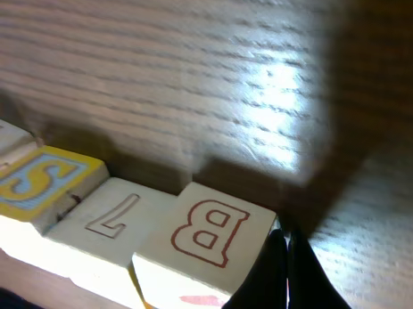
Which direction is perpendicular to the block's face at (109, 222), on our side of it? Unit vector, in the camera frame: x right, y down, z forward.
[-0.12, -0.72, -0.69]
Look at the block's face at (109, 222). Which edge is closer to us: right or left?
right
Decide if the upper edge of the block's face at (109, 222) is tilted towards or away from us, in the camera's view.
away
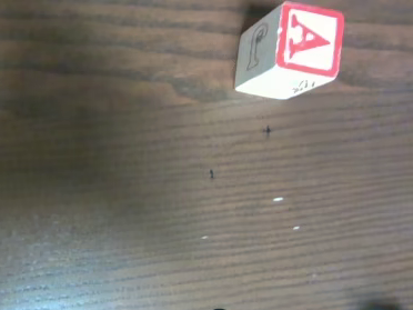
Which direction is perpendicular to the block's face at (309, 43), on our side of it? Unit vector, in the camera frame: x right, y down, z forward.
[0.46, -0.10, -0.88]
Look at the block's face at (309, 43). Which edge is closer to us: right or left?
left
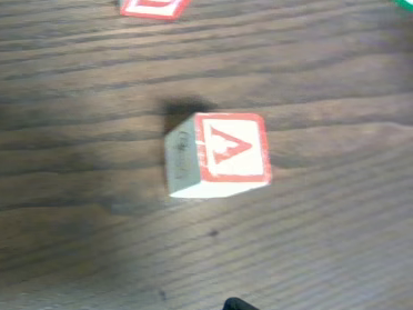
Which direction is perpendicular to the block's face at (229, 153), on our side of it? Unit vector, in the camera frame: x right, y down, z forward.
[0.50, -0.24, -0.83]
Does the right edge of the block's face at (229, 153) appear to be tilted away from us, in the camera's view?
yes
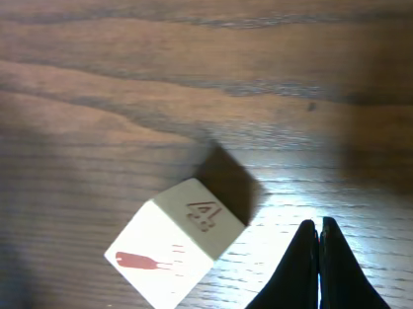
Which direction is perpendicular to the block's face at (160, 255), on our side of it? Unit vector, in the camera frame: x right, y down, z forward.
[-0.46, 0.17, -0.87]
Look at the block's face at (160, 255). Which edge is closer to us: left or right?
right
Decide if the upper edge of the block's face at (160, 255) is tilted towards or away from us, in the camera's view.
towards
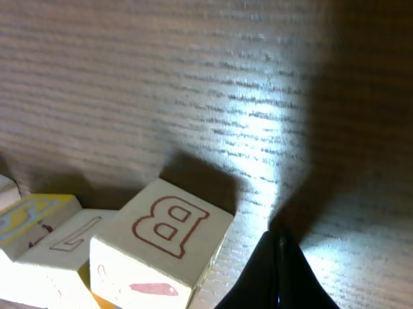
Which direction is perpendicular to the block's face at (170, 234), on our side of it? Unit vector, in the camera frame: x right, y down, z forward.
[0.17, -0.74, -0.65]
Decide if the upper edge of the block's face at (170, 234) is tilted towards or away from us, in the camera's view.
away
